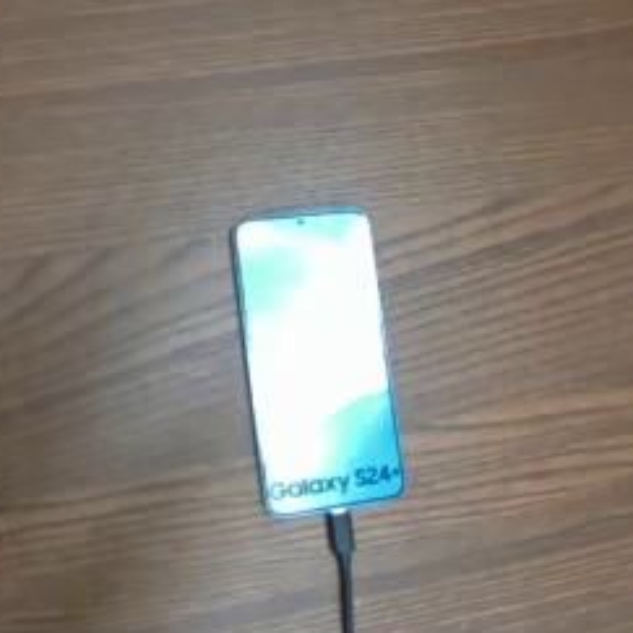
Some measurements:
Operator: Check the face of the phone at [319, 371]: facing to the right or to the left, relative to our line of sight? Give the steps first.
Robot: Normal (right, down, forward): x=0.17, y=-0.11, z=-0.98
Result: Right.
